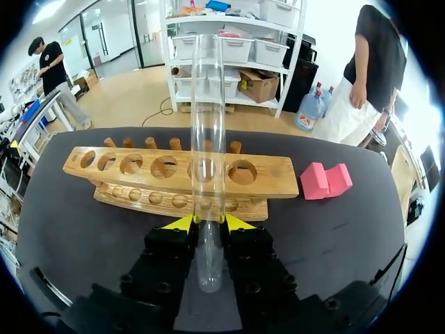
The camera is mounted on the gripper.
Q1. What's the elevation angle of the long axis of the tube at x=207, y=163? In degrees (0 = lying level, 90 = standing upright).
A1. 33°.

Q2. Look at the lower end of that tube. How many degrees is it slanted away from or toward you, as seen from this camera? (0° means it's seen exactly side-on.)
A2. 0°.

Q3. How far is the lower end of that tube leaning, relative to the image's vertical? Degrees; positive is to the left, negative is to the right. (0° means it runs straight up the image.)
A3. 0

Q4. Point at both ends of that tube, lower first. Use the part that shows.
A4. x=209, y=292 and x=209, y=35

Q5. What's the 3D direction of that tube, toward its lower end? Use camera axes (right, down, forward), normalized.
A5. x=0.00, y=1.00, z=0.02

